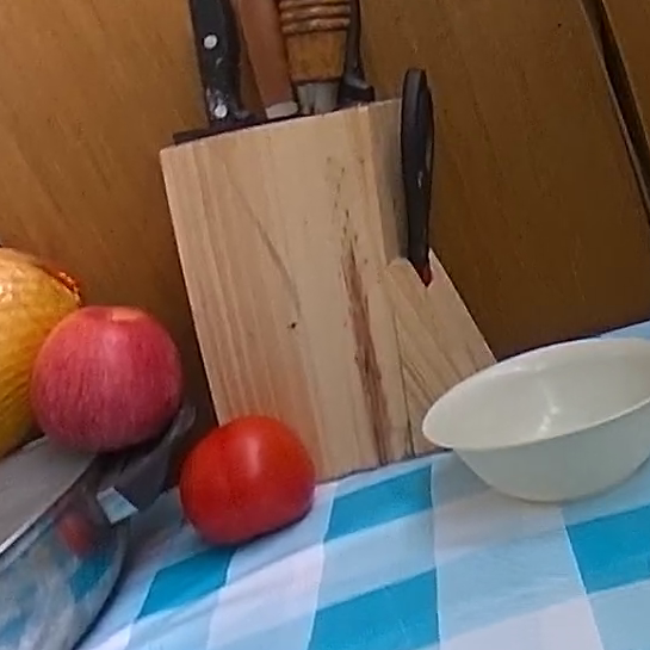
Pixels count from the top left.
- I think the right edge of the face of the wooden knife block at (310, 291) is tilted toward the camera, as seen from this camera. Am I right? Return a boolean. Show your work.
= Normal (right, down, forward): (-0.28, 0.31, -0.91)
Result: true
